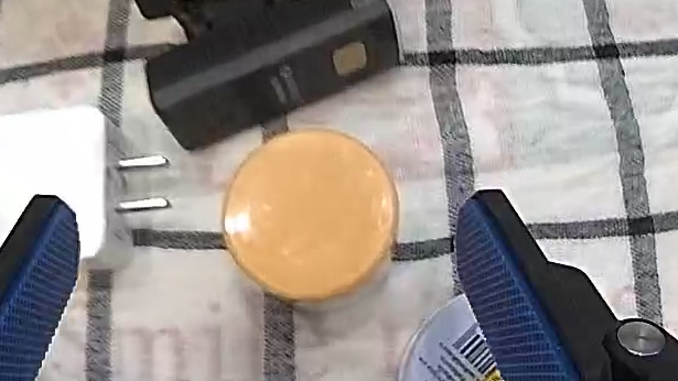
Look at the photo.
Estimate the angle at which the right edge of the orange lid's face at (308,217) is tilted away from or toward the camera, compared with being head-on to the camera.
toward by 6 degrees
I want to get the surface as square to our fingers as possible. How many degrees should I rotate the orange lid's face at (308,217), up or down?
turn it down by 42 degrees
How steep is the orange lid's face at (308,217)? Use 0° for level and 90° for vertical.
1 degree
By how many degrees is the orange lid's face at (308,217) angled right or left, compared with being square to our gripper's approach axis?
left by 13 degrees
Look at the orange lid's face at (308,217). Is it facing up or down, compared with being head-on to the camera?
up
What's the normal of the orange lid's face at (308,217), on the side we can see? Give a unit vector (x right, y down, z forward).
x=-0.07, y=-0.22, z=-0.97
